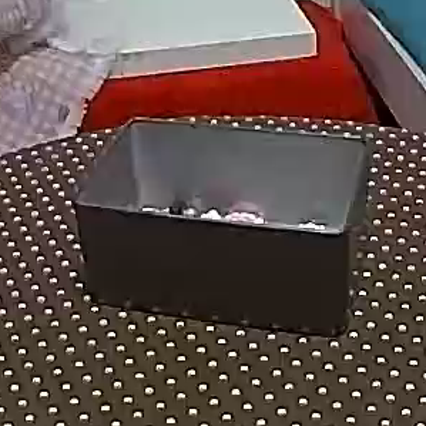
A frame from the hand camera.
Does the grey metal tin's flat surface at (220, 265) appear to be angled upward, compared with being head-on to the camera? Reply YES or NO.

NO

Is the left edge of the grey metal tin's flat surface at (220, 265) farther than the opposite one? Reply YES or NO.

YES

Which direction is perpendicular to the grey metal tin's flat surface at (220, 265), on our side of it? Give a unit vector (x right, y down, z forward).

x=-0.27, y=0.55, z=-0.79

